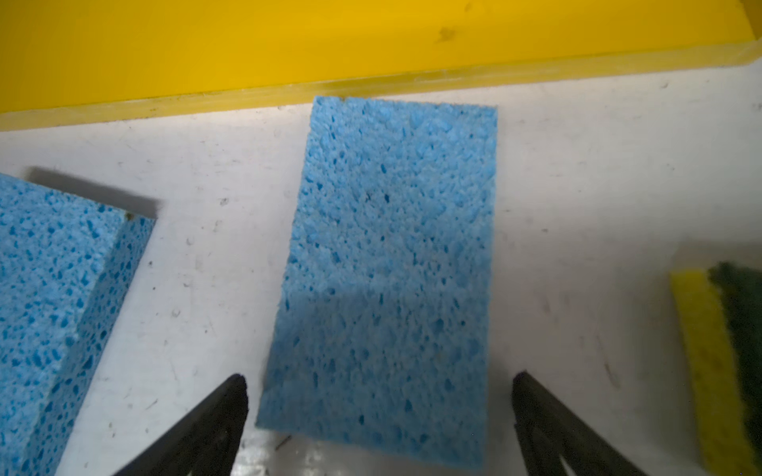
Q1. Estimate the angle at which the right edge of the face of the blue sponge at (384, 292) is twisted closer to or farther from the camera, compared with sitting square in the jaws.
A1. Closer by 5°

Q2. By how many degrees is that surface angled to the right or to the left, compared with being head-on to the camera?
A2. Left by 4°

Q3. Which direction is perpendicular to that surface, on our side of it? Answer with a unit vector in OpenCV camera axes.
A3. x=-0.07, y=-0.18, z=-0.98

